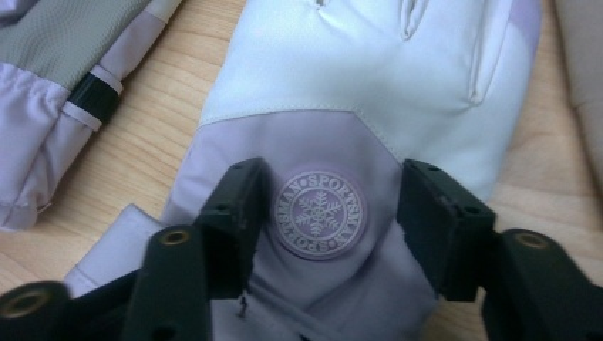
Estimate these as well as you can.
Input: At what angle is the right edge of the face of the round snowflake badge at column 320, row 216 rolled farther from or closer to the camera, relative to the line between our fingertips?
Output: 5 degrees closer
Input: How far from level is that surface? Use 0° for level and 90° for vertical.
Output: 19 degrees
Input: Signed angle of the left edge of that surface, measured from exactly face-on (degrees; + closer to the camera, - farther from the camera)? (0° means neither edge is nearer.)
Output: -1
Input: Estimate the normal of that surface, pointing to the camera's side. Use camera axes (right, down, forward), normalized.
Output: (-0.08, -0.02, -1.00)
